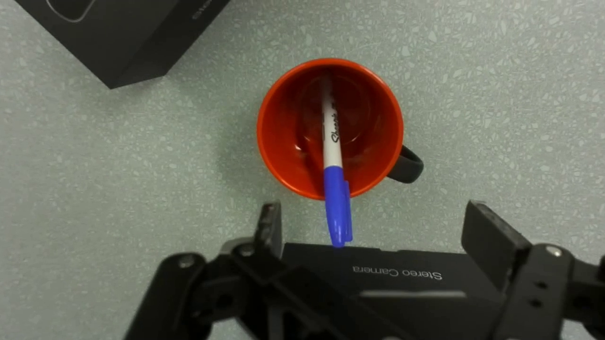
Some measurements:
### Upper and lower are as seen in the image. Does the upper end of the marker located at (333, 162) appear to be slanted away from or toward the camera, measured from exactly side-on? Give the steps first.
Ends: upper (325, 76); lower (341, 247)
Axis, lower to upper (right, down, forward): (-0.04, -0.89, 0.45)
Result: away

